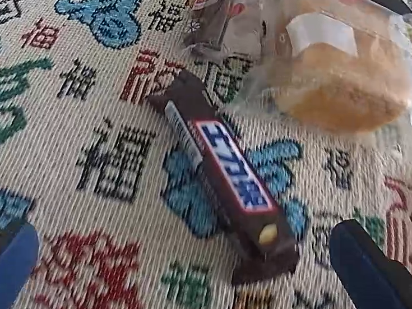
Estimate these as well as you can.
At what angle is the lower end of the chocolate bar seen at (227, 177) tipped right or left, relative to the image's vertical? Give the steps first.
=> Ends: lower (282, 277); upper (172, 76)
Result: 29° right.
